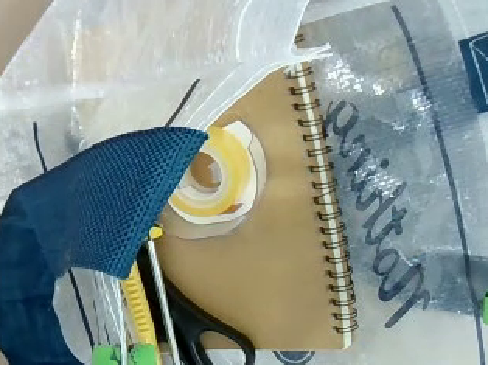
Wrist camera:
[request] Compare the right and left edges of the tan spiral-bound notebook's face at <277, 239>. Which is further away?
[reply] left
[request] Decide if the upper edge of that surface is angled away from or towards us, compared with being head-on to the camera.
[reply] towards
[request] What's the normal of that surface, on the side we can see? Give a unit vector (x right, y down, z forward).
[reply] x=-0.38, y=0.20, z=-0.90
